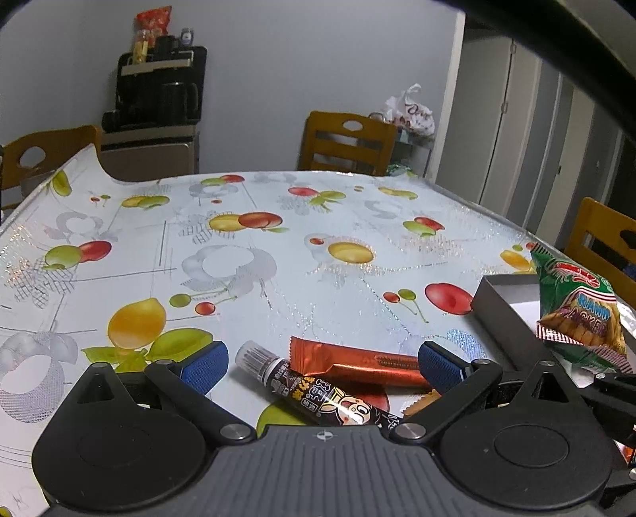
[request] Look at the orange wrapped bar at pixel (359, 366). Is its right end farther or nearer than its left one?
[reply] farther
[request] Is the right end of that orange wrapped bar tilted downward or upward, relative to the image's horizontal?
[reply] down
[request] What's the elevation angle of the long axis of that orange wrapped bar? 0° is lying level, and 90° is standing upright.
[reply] 8 degrees
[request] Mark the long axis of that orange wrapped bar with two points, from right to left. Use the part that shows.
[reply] (431, 375) and (287, 353)
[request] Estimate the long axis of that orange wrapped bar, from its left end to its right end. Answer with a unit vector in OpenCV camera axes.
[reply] (0.97, 0.23, 0.10)
